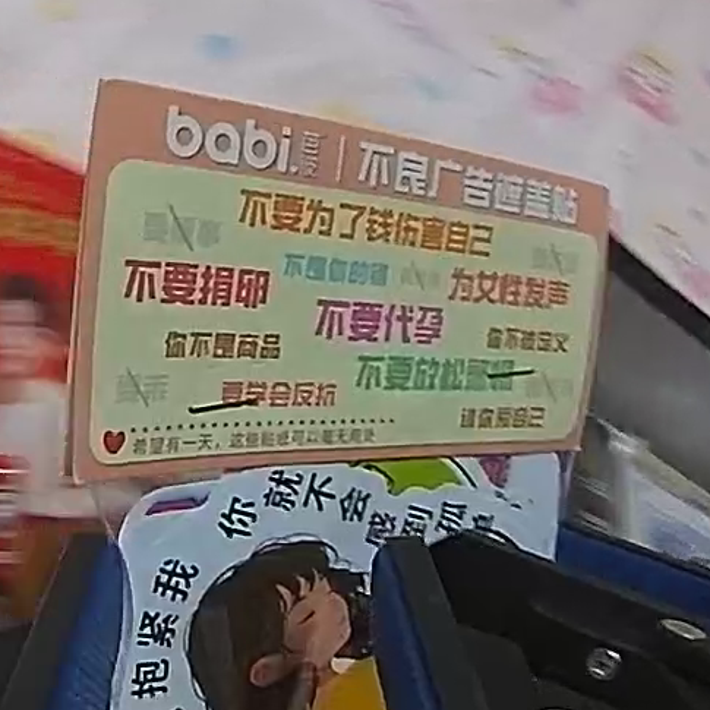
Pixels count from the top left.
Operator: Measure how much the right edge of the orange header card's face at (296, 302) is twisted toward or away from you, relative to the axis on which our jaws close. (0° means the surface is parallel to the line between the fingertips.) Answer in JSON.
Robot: {"direction": "away", "degrees": 25}
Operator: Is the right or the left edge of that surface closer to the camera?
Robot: Left
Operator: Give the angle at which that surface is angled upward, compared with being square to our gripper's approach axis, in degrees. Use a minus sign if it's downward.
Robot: 6
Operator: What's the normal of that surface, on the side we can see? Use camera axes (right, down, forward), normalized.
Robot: x=0.54, y=0.17, z=-0.82
